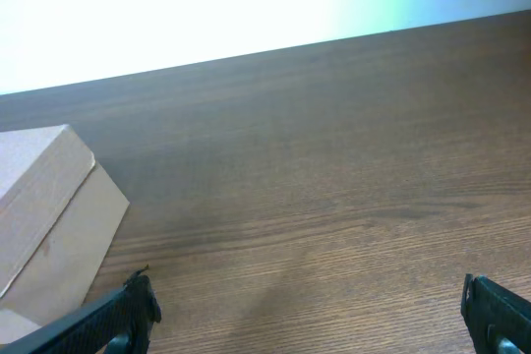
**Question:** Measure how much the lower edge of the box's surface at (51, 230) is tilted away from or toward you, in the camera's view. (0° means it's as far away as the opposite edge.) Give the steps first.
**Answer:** Normal (right, down, forward): (0.99, -0.08, -0.14)
Result: toward by 2°

